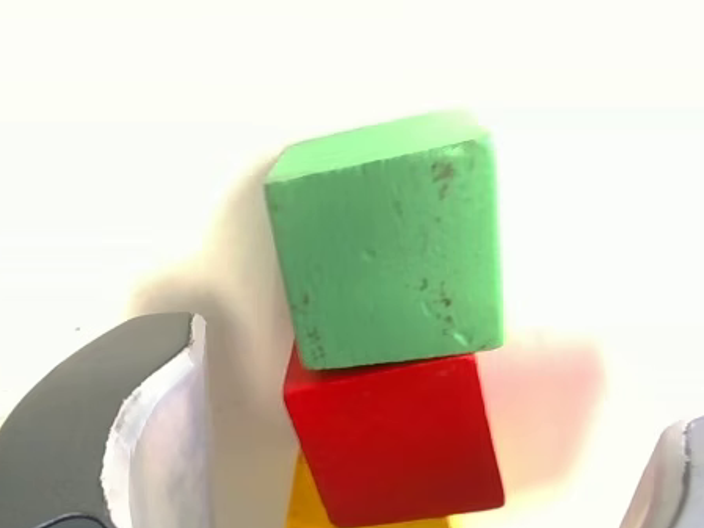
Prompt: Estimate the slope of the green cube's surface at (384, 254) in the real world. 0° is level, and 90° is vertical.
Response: 2°.

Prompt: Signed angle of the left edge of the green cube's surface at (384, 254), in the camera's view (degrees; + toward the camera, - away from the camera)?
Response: 0

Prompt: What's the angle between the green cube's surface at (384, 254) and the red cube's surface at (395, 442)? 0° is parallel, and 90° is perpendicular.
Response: 2°.

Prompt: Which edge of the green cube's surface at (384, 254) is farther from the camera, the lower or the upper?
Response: The lower edge.

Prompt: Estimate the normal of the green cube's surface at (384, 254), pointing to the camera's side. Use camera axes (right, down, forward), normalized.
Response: (-0.05, 0.33, -0.94)

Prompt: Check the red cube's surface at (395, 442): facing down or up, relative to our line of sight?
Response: Down.

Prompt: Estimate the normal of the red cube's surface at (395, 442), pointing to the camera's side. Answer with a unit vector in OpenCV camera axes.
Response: (-0.01, 0.32, -0.95)

